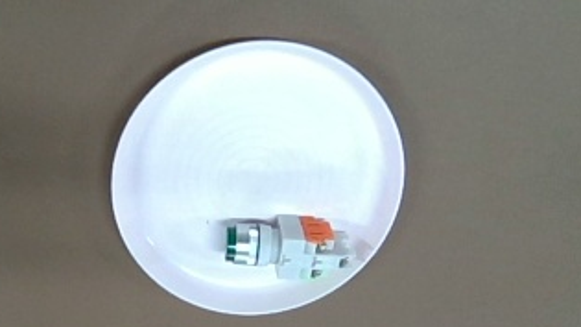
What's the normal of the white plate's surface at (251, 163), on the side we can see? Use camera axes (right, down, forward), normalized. [0.16, 0.35, -0.92]
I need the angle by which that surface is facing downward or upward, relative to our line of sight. 21° down.
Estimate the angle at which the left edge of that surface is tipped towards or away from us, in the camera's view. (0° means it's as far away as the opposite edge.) 7° towards.
